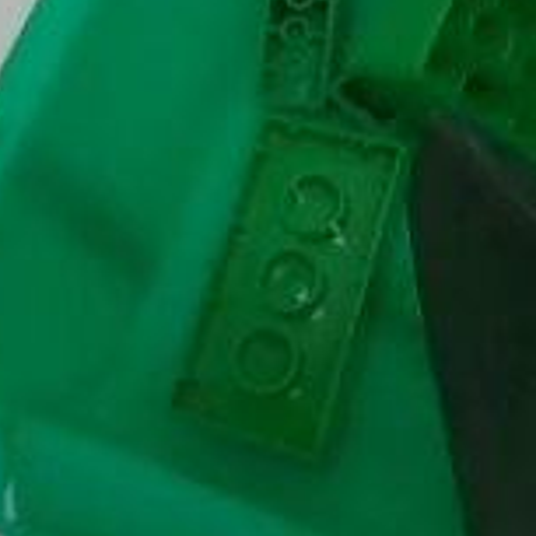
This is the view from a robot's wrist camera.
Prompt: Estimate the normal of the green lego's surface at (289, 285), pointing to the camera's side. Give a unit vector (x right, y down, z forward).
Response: x=-0.28, y=-0.27, z=-0.92

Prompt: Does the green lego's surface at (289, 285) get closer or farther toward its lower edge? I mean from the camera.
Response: closer

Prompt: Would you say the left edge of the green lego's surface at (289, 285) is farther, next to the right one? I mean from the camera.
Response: yes

